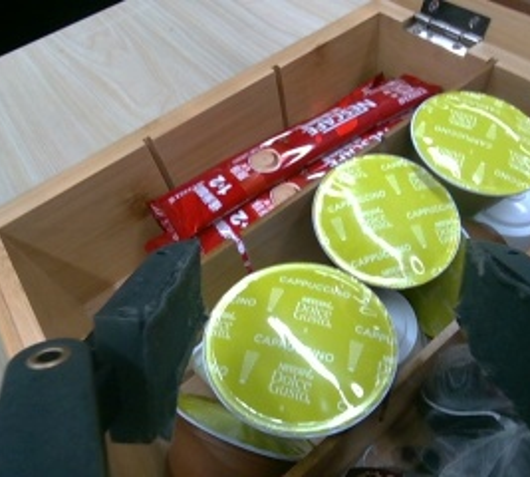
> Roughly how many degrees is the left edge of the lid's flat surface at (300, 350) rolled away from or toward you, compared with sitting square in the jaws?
away by 7°
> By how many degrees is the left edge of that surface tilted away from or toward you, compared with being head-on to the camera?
away by 6°
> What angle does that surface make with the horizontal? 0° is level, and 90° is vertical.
1°
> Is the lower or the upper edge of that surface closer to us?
lower
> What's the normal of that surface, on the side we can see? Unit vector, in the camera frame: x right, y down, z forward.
(-0.17, -0.58, -0.80)
